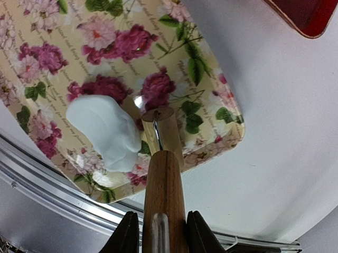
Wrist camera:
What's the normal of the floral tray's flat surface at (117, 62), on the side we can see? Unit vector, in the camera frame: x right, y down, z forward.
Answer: x=0.02, y=0.46, z=-0.89
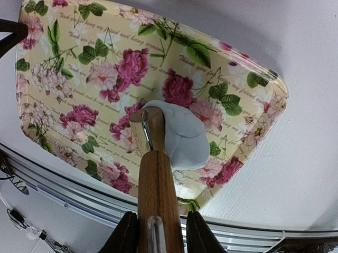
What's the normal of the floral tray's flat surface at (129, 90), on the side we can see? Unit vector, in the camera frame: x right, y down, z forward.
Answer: x=-0.18, y=0.51, z=-0.84
